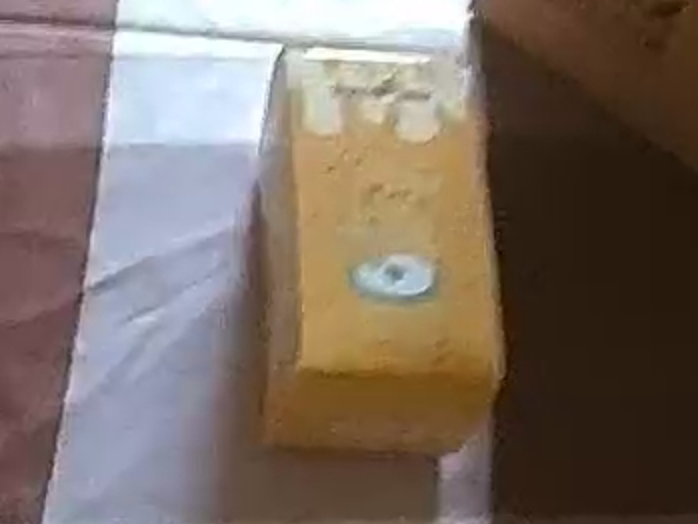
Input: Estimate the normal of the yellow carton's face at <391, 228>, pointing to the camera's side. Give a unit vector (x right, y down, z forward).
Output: x=0.19, y=-0.47, z=-0.86
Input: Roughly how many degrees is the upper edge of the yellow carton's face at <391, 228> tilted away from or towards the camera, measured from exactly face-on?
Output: 30 degrees away.
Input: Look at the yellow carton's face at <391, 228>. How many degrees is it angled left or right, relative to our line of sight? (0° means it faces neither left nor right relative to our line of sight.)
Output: 14 degrees right.
